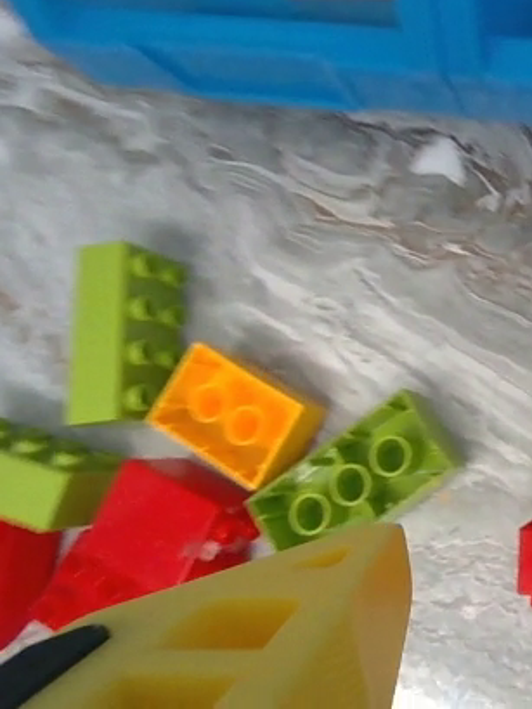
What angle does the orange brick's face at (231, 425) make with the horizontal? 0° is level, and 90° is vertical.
1 deg.
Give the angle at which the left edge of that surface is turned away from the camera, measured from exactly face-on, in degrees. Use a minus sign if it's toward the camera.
32
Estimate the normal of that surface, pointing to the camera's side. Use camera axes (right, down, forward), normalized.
(-0.50, -0.16, -0.85)
